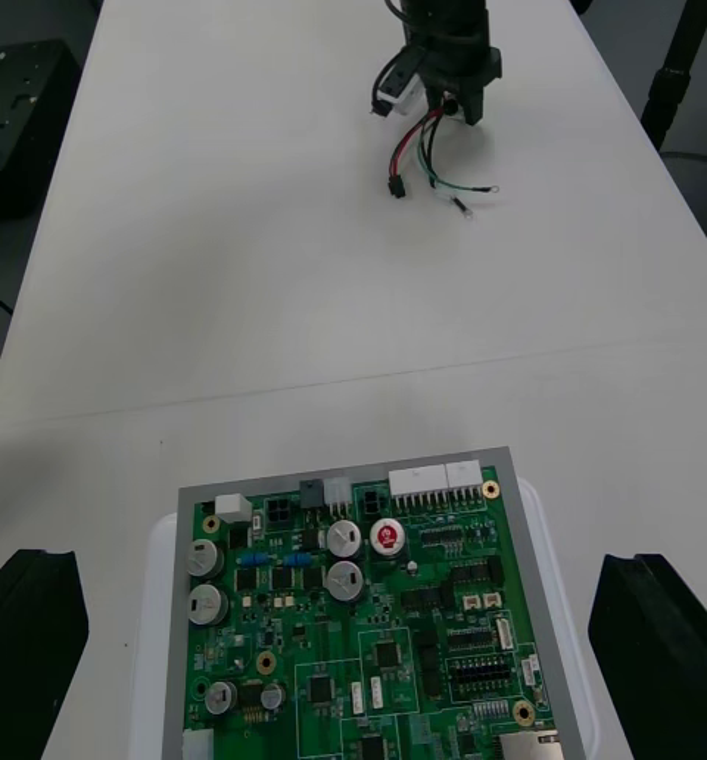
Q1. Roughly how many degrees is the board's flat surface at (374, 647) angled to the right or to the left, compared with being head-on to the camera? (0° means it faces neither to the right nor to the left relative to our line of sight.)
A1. 5° left

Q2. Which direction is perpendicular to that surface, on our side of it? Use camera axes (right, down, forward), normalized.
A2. x=-0.11, y=-0.37, z=-0.92

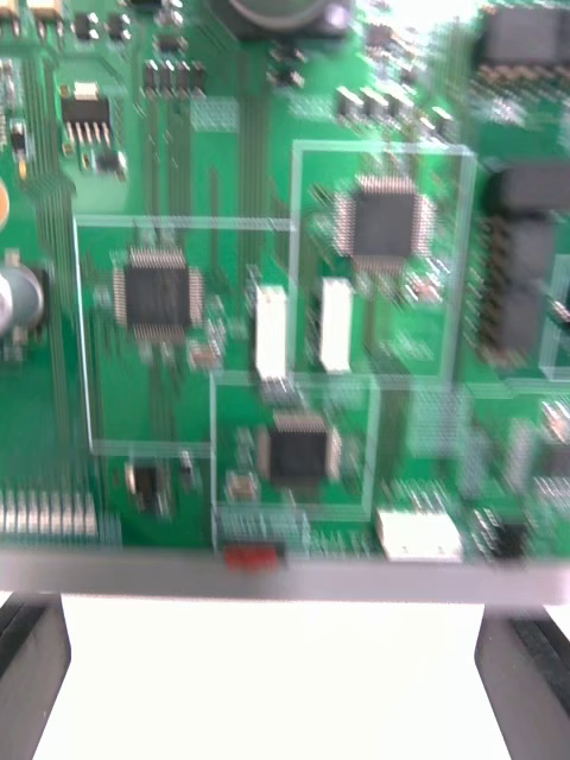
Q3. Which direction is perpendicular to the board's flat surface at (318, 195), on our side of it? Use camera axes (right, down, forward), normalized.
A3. x=0.00, y=0.23, z=-0.97

